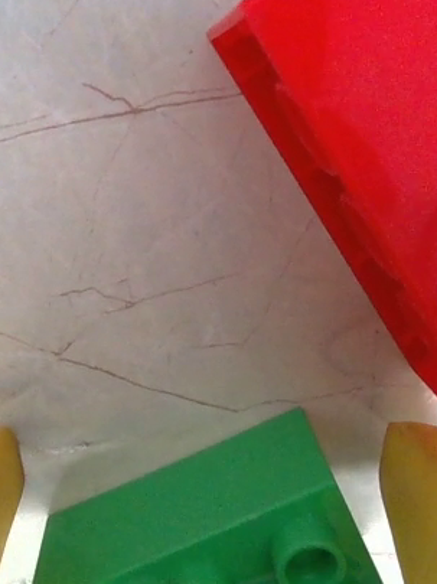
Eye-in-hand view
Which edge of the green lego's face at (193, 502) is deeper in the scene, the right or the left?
The left edge.

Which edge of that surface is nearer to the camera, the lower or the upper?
The lower edge.

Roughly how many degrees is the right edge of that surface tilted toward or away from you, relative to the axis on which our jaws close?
23 degrees toward me.

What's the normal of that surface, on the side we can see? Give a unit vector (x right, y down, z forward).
x=-0.38, y=-0.81, z=-0.44

